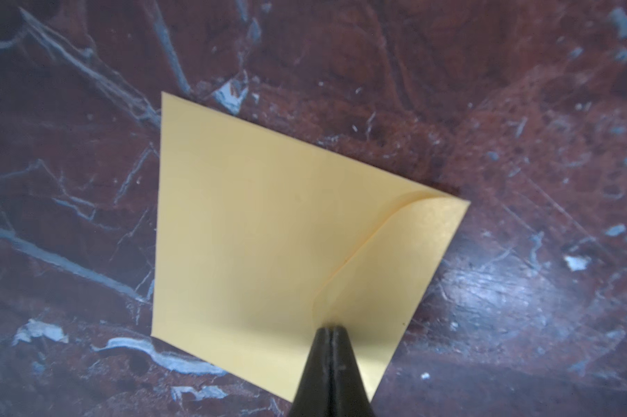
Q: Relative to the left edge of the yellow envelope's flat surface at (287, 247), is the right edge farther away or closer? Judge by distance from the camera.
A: Closer.
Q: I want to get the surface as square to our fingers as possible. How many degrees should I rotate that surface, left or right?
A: Turn it 12° right.
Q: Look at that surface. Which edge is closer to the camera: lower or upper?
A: The upper edge.
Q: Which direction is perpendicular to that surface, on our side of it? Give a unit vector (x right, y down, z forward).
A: x=-0.28, y=0.27, z=-0.92
